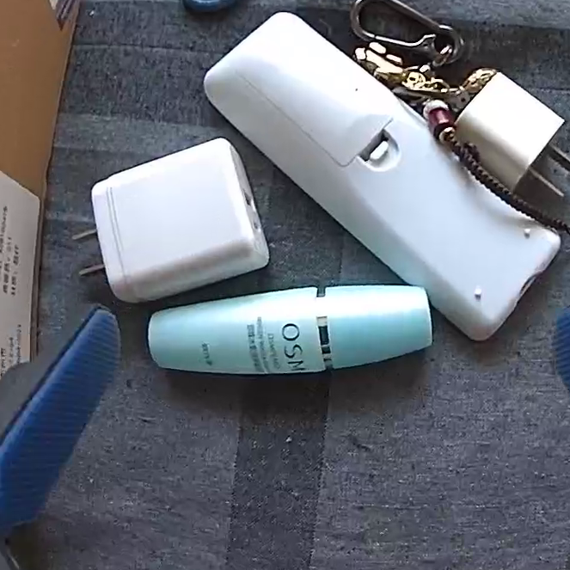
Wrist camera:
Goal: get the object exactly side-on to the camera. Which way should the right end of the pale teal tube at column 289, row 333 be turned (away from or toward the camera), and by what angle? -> turn it away from the camera by 8 degrees
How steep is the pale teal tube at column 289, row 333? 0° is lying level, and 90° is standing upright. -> 1 degree
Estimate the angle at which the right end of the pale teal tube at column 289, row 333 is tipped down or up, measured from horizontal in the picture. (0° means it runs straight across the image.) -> up by 6 degrees
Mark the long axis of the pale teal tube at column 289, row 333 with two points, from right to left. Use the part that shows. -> column 430, row 315 and column 148, row 342
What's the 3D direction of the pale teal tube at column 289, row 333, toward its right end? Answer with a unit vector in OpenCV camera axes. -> (0.99, -0.11, -0.12)
